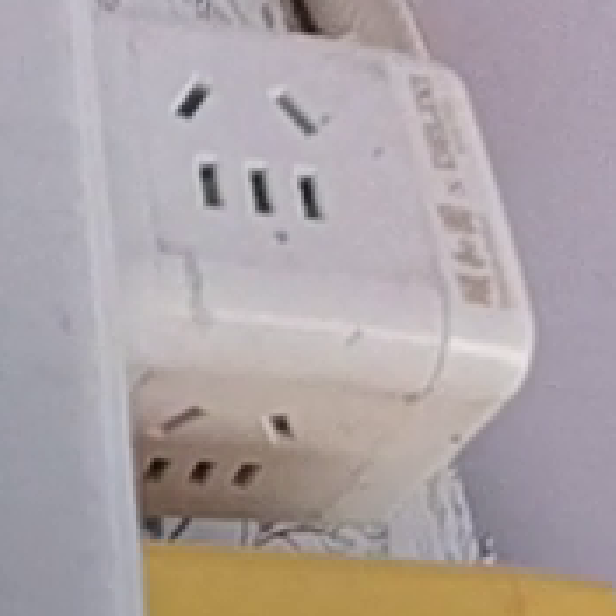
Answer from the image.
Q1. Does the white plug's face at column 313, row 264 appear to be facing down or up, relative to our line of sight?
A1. Up.

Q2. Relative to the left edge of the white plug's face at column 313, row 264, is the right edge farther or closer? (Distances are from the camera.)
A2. Farther.

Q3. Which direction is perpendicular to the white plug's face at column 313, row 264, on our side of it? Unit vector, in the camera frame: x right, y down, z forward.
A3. (0.39, -0.53, -0.75)

